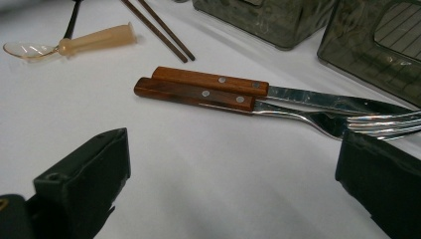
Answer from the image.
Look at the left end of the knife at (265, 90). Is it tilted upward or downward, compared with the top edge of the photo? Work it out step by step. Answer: Ends: left (152, 72); right (410, 115)
Result: up
